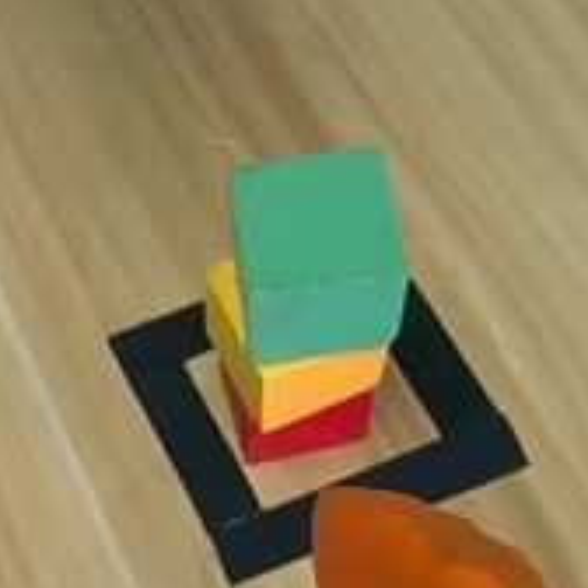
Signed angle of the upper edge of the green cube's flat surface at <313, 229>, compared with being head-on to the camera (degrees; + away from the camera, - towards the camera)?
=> 32
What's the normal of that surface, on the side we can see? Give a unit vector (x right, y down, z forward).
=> x=0.01, y=-0.48, z=-0.87
